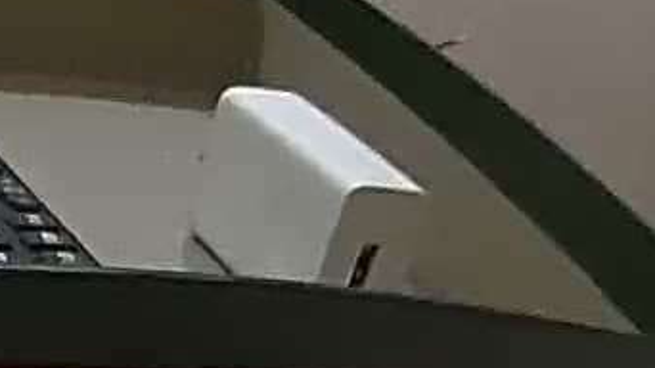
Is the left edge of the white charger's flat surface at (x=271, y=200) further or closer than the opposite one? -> Further
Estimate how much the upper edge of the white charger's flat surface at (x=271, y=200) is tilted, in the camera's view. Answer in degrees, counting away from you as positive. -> 2
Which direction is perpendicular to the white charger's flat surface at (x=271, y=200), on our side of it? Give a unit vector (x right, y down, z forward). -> x=-0.79, y=-0.03, z=-0.61
